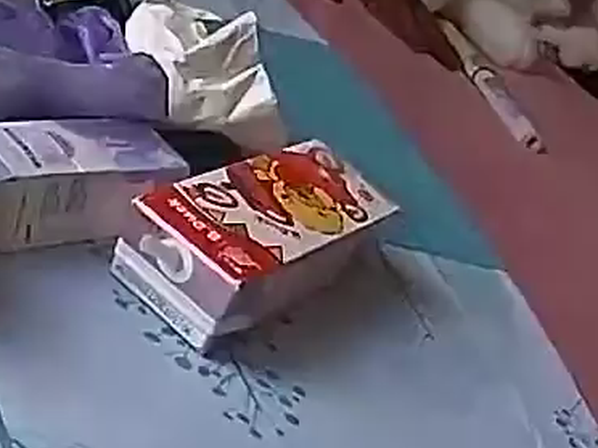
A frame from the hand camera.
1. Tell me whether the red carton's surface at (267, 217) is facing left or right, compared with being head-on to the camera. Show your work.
Normal (right, down, forward): (0.43, -0.76, -0.50)
Result: right
